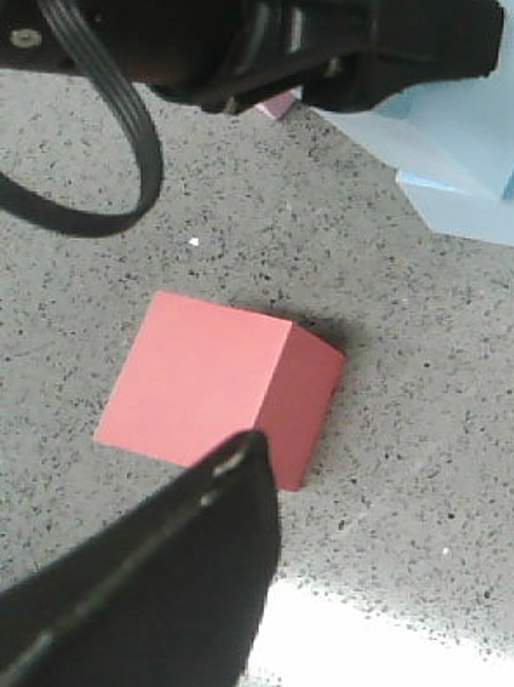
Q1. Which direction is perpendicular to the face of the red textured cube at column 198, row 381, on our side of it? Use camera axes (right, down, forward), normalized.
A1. (-0.41, -0.24, -0.88)

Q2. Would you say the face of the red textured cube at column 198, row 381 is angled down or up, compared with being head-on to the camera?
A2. Up.

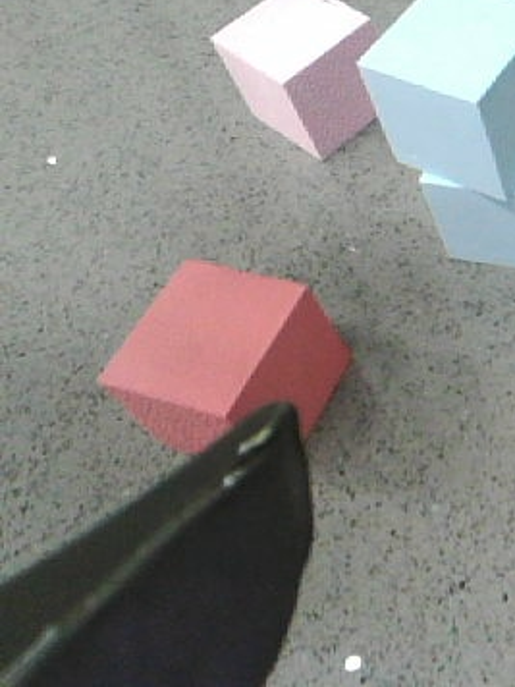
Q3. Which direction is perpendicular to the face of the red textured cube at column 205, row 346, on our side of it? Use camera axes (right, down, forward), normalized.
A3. (-0.37, -0.52, -0.77)

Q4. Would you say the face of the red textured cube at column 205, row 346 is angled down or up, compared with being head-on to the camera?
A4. Up.

